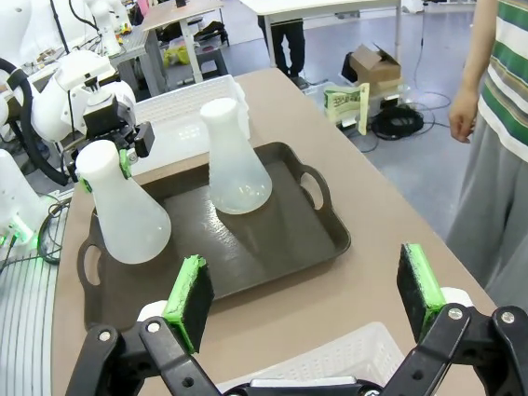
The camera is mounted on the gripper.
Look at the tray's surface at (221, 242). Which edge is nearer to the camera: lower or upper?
The lower edge

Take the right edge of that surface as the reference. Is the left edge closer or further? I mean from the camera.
Further

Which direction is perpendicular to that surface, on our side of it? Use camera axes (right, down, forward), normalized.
(-0.17, -0.71, -0.68)

